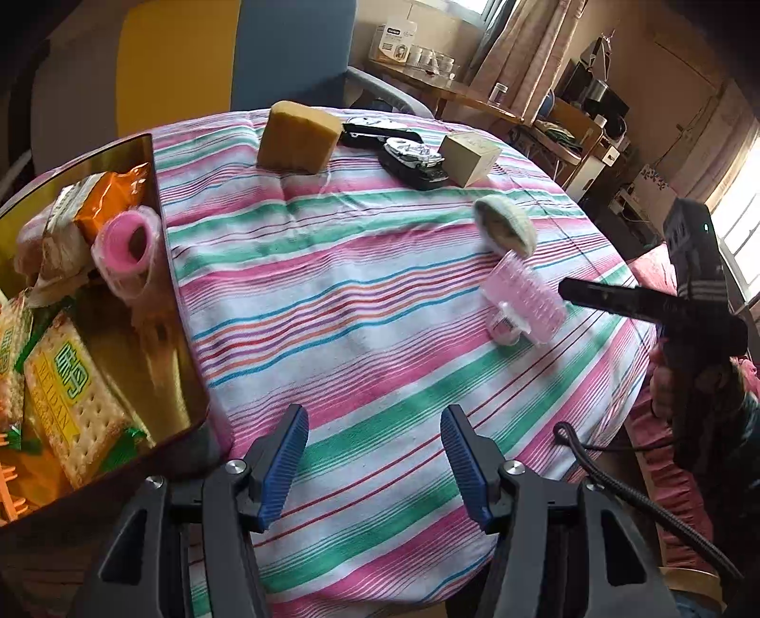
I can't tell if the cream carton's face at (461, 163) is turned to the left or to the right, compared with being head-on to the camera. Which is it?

To the left.

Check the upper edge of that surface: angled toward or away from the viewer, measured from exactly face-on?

Toward the viewer.

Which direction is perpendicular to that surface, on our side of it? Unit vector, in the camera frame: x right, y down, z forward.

(-0.58, 0.54, -0.61)

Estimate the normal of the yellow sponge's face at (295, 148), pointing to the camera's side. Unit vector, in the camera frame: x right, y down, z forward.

(0.08, 0.81, -0.58)

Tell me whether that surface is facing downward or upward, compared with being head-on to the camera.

Downward.

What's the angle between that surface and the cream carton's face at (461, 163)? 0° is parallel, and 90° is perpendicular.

42 deg.

